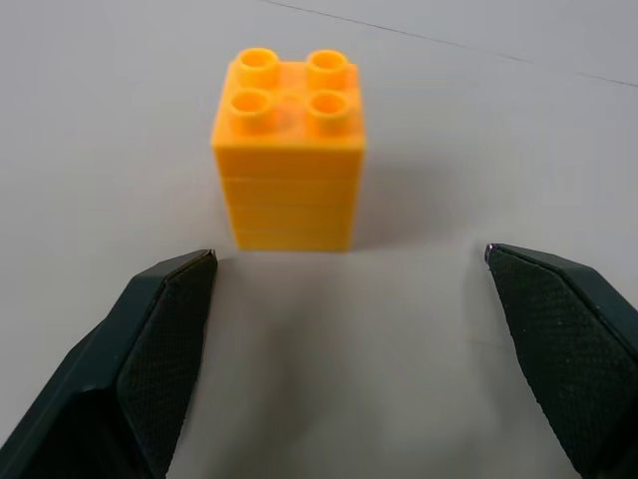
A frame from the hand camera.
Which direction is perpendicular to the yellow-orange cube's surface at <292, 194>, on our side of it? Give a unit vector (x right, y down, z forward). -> [-0.02, 0.80, -0.59]
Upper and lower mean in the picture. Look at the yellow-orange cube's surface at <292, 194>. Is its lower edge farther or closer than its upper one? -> Farther.
